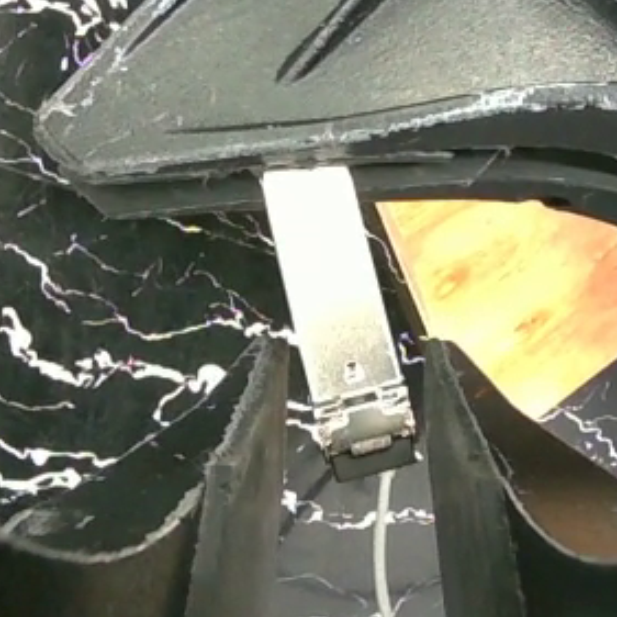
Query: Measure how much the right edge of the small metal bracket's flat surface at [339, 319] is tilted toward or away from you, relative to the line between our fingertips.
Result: 1 degree away
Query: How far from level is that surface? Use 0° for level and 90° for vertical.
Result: 31 degrees
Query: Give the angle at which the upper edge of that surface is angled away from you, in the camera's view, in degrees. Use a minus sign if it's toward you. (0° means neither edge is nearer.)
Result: 6
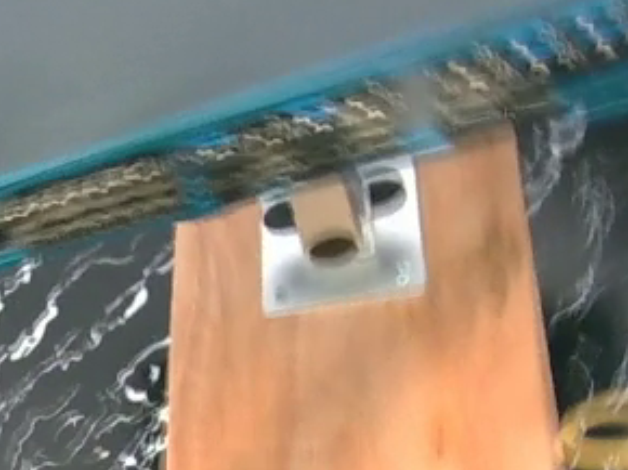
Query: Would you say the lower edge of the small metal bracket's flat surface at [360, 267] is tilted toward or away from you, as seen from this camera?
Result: Toward
